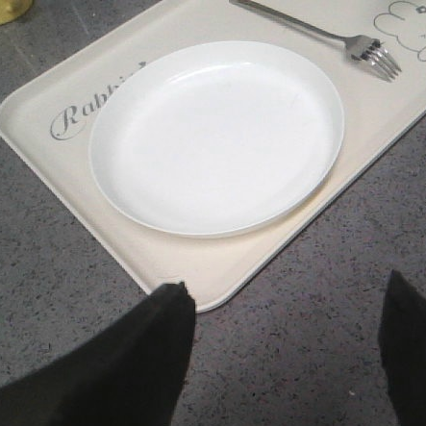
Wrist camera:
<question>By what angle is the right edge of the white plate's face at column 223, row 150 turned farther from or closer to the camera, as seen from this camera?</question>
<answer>14° closer to the camera</answer>
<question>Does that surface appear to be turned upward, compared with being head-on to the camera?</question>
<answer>Yes</answer>
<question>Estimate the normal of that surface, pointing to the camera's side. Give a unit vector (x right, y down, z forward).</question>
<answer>[-0.21, -0.52, -0.82]</answer>
